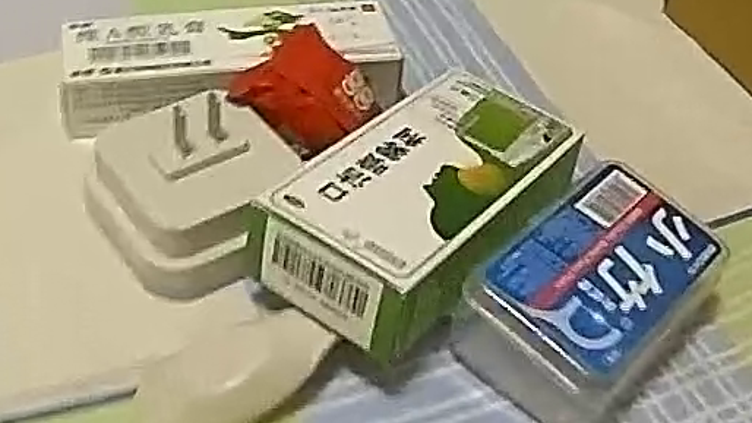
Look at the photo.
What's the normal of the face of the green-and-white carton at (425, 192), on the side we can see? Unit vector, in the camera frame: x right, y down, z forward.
(0.16, -0.77, -0.62)
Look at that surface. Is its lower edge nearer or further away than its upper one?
Nearer.
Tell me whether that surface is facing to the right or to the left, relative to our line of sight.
To the right.
